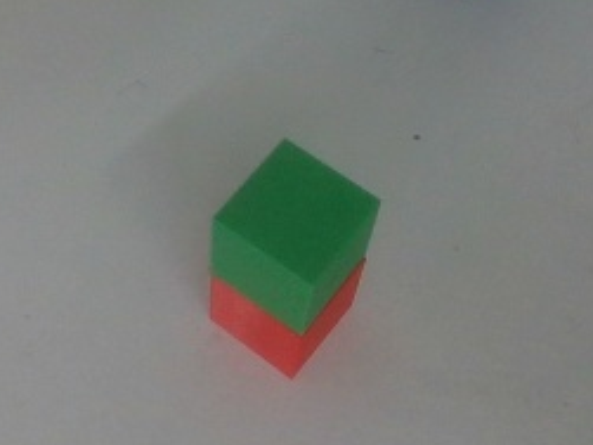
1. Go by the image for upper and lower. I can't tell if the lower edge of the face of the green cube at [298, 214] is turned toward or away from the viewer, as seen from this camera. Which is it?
toward
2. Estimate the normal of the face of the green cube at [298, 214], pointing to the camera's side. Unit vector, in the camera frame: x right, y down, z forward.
x=0.04, y=-0.40, z=-0.92
